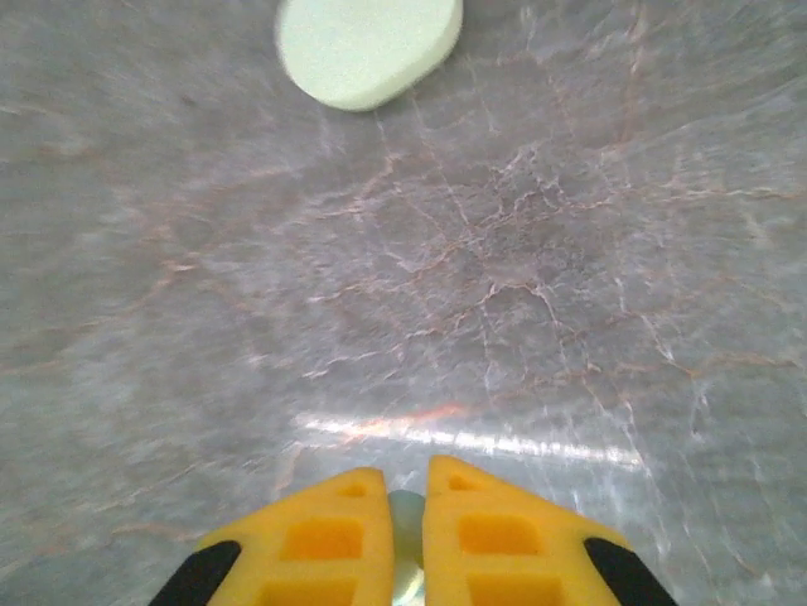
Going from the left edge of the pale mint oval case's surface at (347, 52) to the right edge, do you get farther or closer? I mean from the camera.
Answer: closer
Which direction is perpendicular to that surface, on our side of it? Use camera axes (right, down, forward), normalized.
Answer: x=-0.24, y=0.24, z=-0.94
